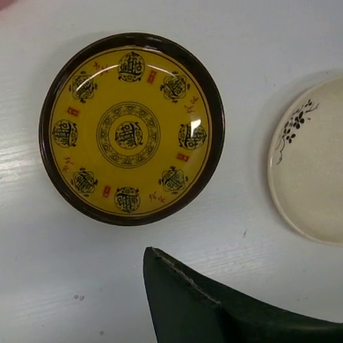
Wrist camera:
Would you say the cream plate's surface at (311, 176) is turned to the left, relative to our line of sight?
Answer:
no
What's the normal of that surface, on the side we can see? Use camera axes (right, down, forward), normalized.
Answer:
(0.39, -0.02, -0.92)
